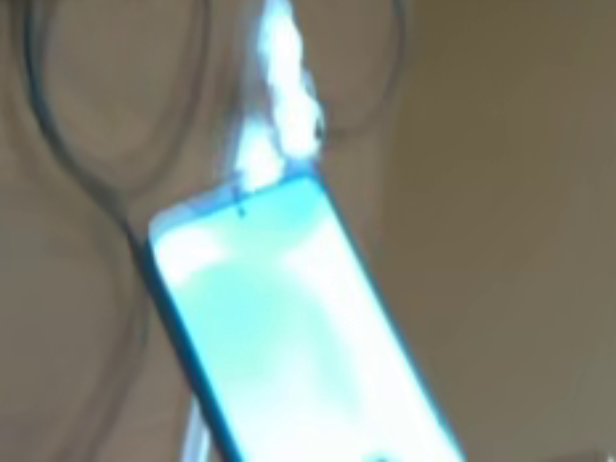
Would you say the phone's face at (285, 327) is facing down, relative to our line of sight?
No.

